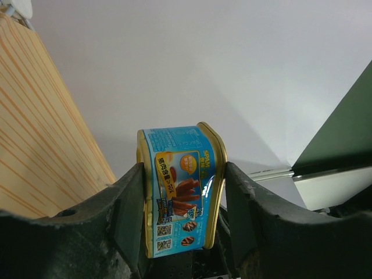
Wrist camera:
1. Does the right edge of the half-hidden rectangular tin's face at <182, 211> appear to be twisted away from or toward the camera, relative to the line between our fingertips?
Away.
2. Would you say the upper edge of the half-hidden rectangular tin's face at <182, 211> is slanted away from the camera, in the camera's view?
No.
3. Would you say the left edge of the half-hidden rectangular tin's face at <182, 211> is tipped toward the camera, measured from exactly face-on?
Yes.
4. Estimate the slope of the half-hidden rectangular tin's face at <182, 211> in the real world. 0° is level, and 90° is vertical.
83°.
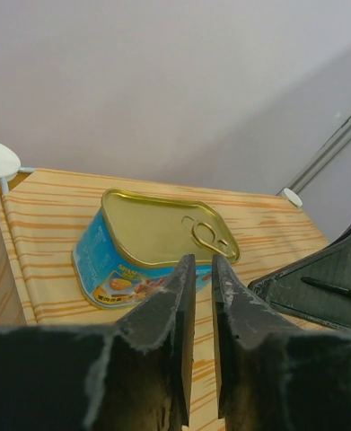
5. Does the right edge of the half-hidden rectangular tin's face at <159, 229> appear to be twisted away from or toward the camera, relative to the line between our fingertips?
Away.
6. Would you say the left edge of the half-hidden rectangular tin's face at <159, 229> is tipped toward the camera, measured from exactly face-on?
Yes.
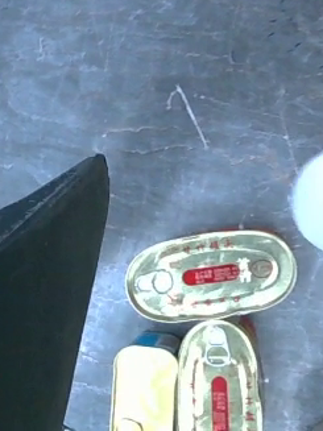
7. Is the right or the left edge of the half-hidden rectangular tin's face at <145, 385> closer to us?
Right.
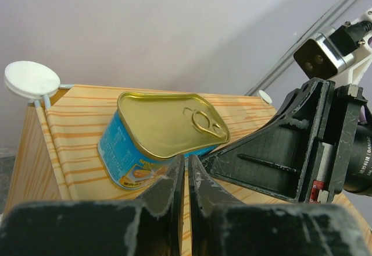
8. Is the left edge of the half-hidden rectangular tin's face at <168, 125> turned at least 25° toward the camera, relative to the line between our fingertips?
Yes.
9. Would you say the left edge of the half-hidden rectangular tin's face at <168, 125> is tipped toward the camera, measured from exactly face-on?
Yes.
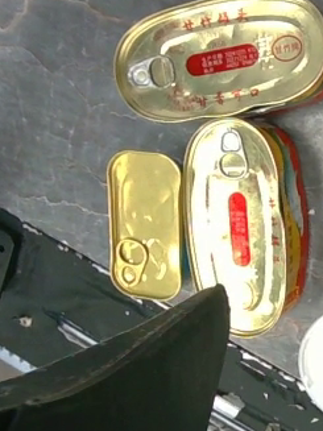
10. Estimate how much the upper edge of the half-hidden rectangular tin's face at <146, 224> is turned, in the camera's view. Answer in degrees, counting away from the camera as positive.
-12
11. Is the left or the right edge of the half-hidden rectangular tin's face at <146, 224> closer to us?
Right.
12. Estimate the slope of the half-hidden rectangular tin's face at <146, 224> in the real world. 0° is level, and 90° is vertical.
1°.
